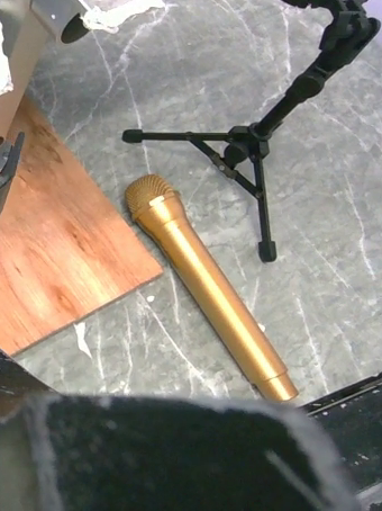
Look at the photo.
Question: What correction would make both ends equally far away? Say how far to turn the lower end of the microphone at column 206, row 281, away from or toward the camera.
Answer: 0°

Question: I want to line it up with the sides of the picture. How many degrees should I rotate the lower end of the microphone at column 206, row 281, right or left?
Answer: turn it left by 34°

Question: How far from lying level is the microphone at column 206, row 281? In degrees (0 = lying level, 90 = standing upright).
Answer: 5°

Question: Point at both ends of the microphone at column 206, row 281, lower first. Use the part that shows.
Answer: column 285, row 400 and column 138, row 179

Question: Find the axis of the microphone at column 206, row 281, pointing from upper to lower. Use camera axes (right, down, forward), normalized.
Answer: [0.51, 0.86, -0.06]

